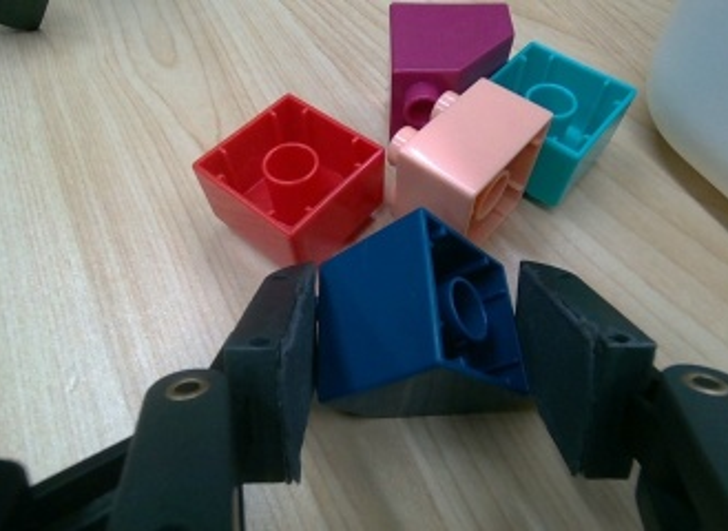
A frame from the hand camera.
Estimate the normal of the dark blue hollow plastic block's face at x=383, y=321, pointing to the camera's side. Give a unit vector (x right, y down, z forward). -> [-0.72, -0.27, -0.64]
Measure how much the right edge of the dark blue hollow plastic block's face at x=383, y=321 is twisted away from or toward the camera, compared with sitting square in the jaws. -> toward the camera by 45 deg
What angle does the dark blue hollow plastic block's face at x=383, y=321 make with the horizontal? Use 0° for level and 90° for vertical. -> 45 deg
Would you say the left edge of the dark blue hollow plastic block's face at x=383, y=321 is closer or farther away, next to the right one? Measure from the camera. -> farther away
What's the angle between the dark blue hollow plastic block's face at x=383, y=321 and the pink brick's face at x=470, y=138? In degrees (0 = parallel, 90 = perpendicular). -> 45 deg
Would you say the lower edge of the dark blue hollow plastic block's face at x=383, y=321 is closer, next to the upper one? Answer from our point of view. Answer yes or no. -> yes
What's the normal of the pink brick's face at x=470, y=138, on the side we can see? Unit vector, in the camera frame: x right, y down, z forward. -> [-0.02, -0.48, -0.88]
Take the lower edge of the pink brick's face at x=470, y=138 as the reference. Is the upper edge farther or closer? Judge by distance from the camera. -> farther
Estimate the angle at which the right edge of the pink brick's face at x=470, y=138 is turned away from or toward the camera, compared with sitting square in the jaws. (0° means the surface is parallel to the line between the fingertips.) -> 0 deg
